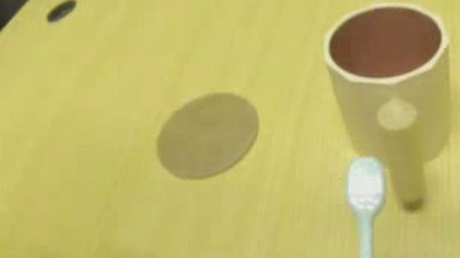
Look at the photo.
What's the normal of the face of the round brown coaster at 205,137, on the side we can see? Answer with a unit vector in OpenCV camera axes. [-0.36, -0.58, -0.73]
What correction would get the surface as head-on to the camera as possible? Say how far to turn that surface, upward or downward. Turn it 38° downward.
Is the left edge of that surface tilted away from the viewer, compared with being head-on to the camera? Yes.
